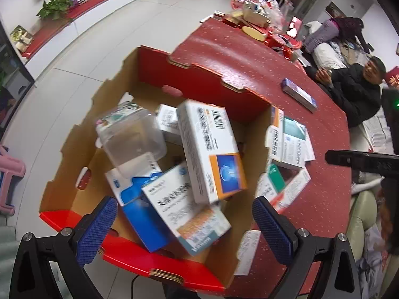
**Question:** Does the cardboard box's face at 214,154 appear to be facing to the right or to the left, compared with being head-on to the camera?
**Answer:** Right.

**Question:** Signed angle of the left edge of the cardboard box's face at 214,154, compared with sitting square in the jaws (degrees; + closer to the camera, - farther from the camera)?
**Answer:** 31

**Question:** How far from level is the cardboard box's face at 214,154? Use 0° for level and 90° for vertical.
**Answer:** 22 degrees.

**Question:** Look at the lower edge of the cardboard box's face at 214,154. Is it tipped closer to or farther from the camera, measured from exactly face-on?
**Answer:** Closer.

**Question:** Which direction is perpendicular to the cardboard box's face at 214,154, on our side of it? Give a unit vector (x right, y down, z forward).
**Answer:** (0.60, -0.28, -0.75)

